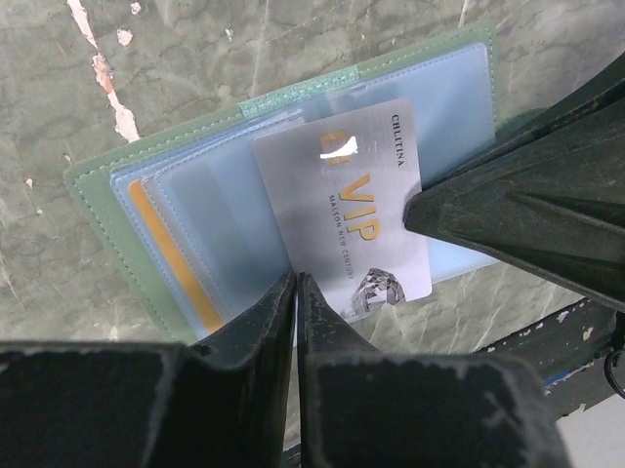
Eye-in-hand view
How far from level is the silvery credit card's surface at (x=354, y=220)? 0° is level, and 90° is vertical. 10 deg
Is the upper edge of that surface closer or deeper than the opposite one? Closer
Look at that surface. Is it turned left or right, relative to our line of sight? Right
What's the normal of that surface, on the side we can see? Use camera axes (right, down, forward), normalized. (0.20, 0.42, -0.88)
